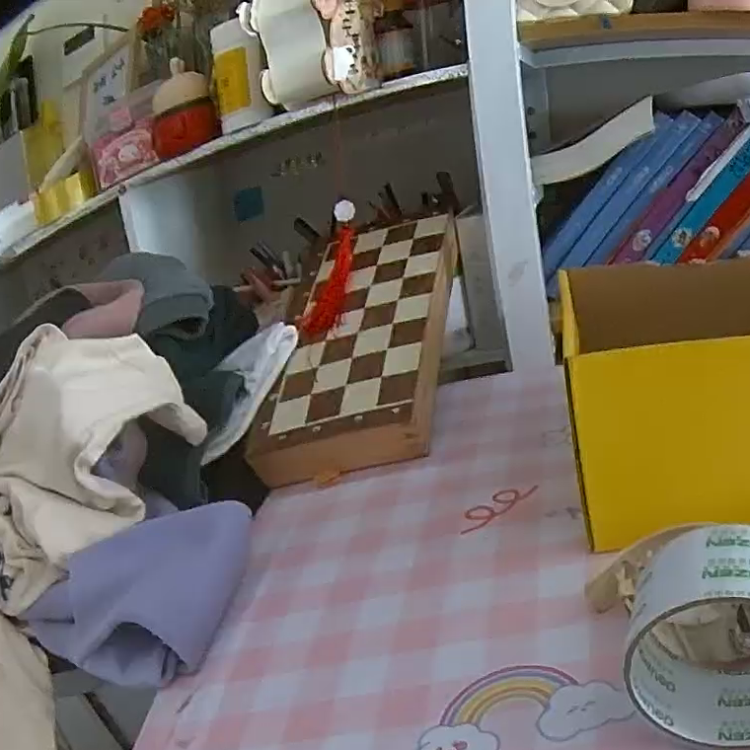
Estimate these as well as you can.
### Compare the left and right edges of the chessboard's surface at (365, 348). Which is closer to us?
right

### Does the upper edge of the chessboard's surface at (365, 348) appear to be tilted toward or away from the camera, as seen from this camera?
away

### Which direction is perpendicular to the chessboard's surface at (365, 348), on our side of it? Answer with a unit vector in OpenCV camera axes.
x=-0.35, y=-0.68, z=-0.65

